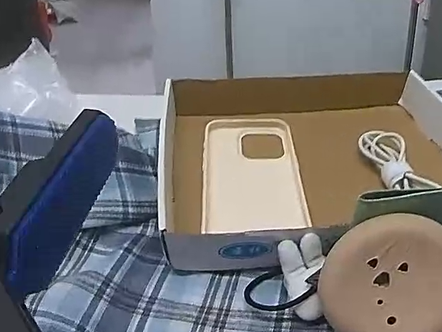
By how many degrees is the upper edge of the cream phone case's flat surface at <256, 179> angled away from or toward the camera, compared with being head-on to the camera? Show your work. Normal (right, down, forward): [-0.01, -0.77, -0.64]
Result: Away by 49°
